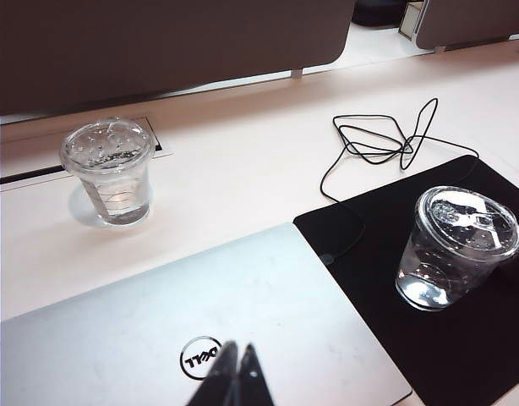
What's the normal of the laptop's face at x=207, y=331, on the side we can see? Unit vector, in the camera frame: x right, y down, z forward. (0.06, -0.69, -0.72)
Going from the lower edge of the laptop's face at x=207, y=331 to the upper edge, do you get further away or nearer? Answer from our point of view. Further away
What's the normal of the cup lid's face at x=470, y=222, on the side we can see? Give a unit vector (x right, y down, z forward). (0.03, -0.60, -0.80)
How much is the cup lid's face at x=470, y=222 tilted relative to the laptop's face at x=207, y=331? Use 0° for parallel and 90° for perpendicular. 7°
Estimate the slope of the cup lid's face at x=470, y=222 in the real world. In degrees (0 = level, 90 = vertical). 8°
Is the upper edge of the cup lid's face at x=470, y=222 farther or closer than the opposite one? Farther
